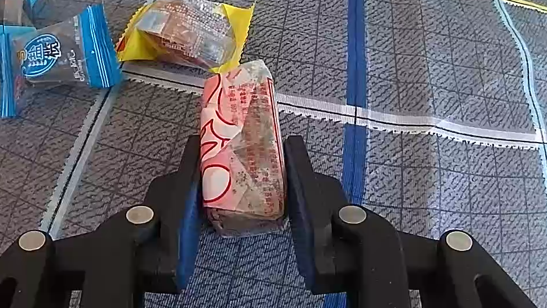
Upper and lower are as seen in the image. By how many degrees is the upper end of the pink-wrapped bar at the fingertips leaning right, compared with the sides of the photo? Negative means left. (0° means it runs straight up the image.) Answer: -2
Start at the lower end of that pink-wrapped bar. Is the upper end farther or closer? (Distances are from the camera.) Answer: farther
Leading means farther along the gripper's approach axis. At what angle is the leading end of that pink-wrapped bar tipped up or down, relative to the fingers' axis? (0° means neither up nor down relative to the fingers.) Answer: up by 41 degrees
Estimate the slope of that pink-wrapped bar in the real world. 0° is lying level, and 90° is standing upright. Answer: 5 degrees
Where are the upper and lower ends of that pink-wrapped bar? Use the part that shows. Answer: 238,61 and 245,234
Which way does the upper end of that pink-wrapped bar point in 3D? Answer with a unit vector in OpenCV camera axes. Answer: x=-0.07, y=-0.95, z=0.31
